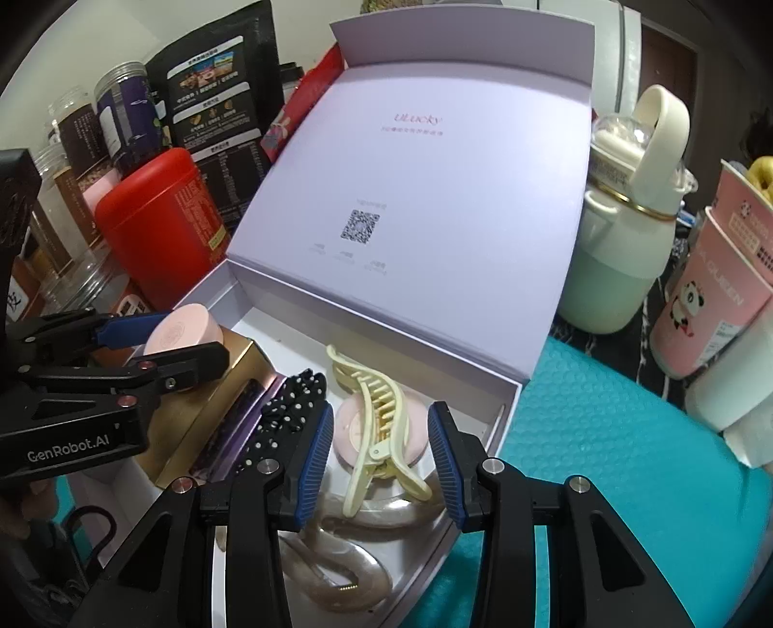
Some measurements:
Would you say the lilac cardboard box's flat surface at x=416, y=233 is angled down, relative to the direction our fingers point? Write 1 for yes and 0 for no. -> 0
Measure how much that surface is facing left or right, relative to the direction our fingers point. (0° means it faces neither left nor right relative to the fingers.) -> Left by 23 degrees
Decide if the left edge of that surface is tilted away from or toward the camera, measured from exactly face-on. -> Away from the camera
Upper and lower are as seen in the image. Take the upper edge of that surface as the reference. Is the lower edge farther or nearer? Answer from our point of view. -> Nearer
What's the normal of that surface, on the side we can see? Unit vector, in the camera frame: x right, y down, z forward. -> [-0.34, -0.21, -0.92]
